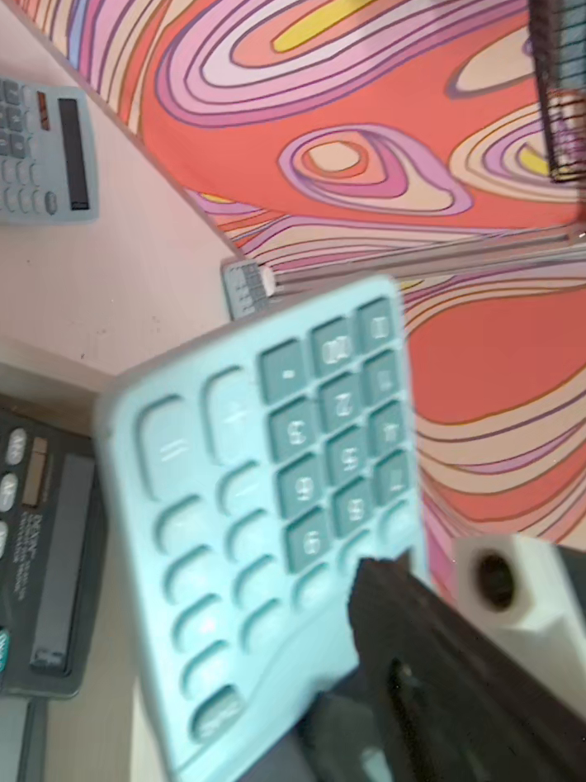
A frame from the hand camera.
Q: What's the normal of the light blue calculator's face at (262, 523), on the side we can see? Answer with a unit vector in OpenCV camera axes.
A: [0.74, 0.17, -0.65]
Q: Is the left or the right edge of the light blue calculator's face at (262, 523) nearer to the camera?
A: left
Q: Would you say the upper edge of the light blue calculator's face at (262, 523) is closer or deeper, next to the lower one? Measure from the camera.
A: closer
